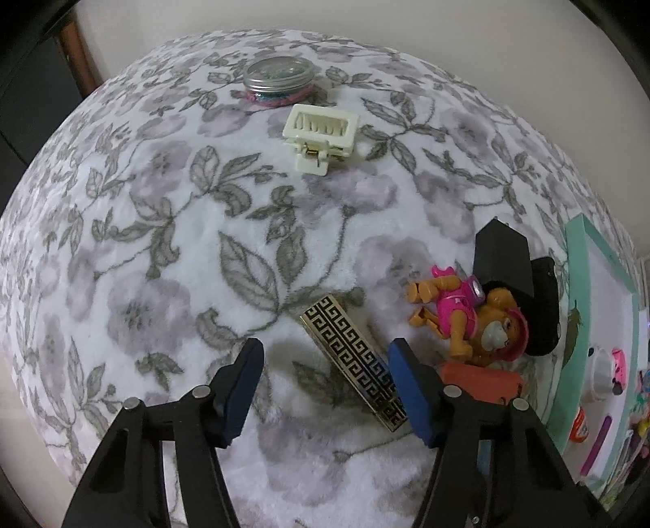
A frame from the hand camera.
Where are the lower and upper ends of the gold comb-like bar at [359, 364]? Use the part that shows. [403, 424] and [315, 303]
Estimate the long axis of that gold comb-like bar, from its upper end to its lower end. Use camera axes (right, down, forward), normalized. (0.57, 0.77, -0.28)
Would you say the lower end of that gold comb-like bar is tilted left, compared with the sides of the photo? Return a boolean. false
